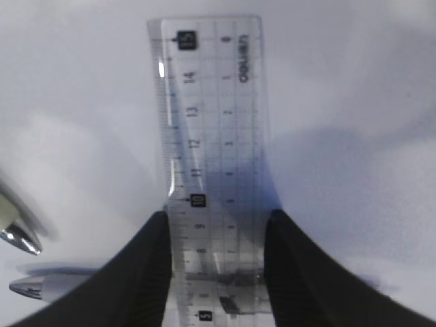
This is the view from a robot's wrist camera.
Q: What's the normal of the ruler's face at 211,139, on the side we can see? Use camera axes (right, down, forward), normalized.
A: [-0.09, 0.50, -0.86]
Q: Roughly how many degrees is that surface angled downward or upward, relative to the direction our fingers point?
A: 4 deg down
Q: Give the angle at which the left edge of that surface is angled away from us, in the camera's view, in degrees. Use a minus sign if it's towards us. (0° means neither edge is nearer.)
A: 7
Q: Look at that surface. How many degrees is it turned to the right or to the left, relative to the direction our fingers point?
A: 6 deg left
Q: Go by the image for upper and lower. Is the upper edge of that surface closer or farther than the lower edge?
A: closer
